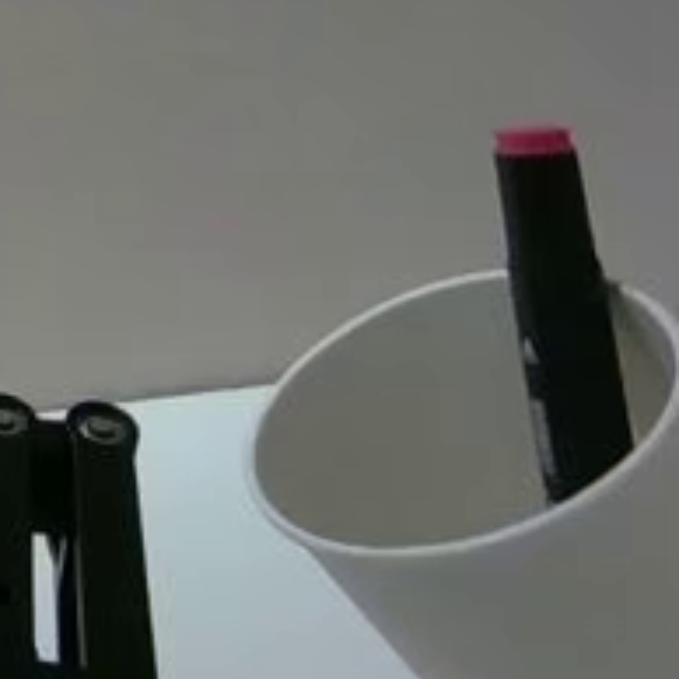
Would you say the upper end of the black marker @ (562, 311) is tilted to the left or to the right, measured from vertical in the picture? left
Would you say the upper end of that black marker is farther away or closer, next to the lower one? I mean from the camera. closer
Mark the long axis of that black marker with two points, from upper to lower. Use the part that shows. (533, 130) and (596, 506)
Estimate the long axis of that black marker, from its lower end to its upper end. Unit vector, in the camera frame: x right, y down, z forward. (-0.06, -0.98, -0.20)
